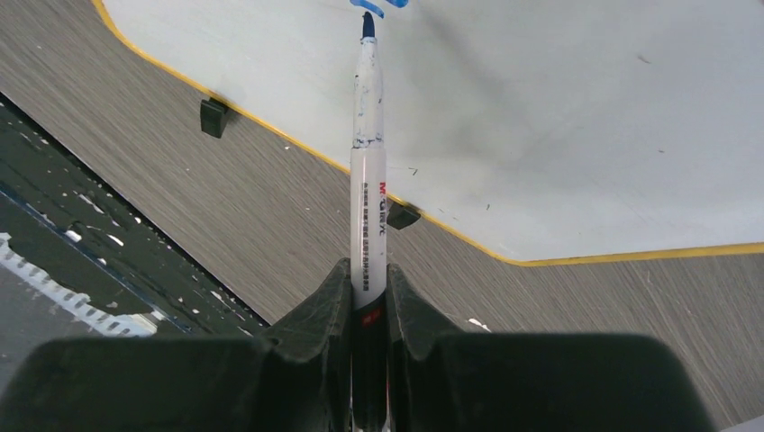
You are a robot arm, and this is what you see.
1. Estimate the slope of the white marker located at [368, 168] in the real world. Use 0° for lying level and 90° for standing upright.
20°.
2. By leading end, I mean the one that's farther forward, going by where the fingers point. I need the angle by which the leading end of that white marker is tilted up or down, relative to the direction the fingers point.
46° up.
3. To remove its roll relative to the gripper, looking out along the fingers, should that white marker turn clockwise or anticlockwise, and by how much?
Turn it 1° anticlockwise.
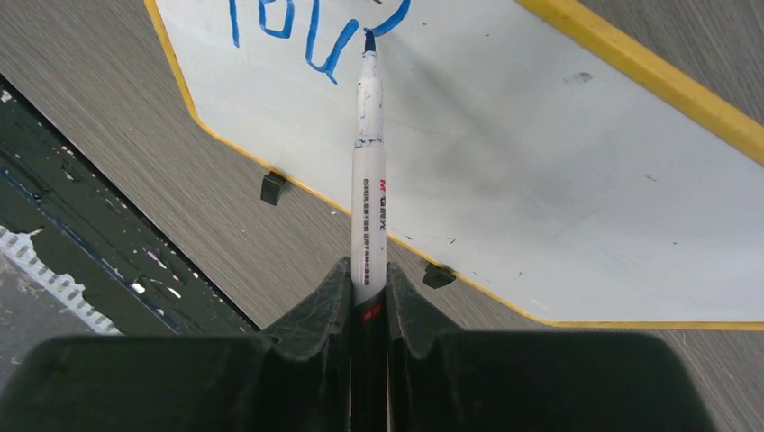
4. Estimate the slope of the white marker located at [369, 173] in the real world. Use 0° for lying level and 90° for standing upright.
22°.
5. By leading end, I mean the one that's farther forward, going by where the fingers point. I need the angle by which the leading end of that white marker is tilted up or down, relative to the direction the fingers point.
38° up.
